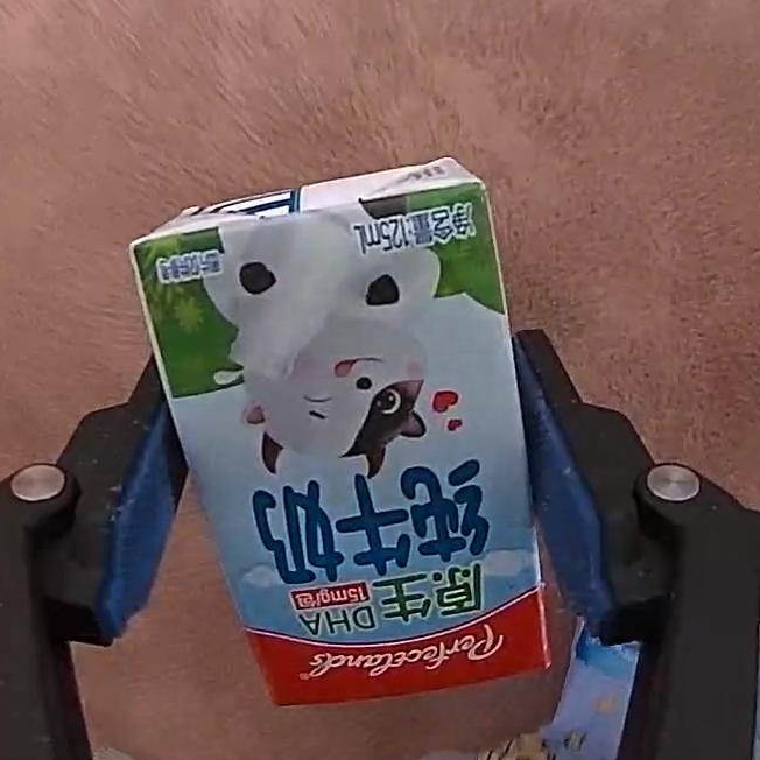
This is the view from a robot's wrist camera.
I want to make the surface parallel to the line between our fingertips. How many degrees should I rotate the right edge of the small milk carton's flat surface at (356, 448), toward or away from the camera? Turn it 1 deg away from the camera.
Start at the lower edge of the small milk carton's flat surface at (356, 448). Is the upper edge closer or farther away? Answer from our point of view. Closer.
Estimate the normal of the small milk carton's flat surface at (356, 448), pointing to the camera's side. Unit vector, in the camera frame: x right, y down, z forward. x=0.04, y=0.30, z=-0.95
